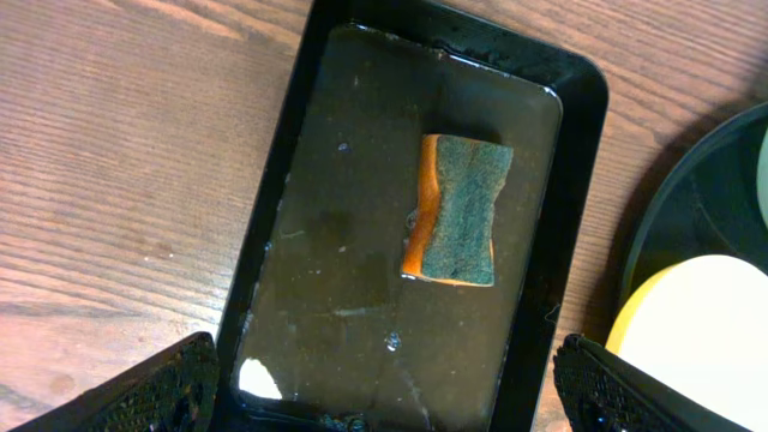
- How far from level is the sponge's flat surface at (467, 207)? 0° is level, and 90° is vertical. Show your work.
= Normal (right, down, forward): x=0.14, y=-0.03, z=-0.99
Up: x=0.15, y=-0.03, z=-0.99
Result: 1°
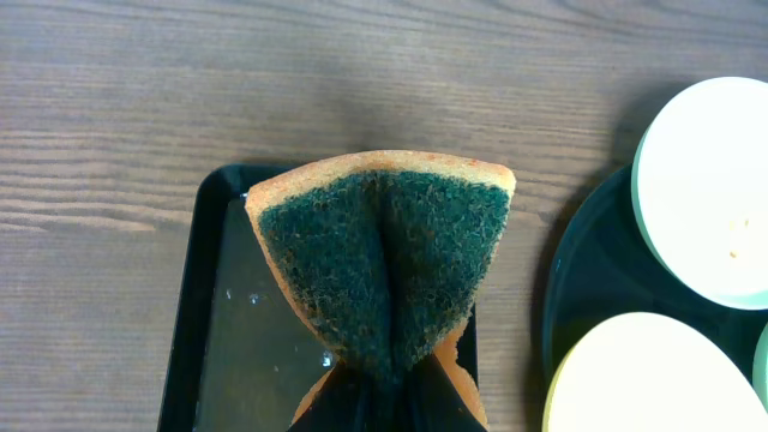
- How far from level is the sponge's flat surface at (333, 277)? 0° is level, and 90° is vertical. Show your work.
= Normal (right, down, forward): x=0.09, y=0.12, z=-0.99
Up: x=0.10, y=-0.29, z=-0.95
Result: 24°
